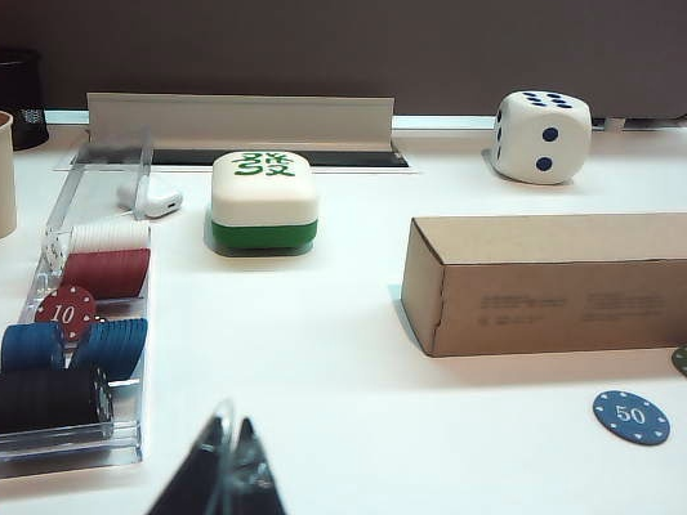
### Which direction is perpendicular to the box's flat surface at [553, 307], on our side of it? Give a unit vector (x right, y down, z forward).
(0.19, 0.47, -0.86)

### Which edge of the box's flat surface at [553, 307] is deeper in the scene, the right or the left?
right

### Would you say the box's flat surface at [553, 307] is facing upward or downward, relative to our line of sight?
down

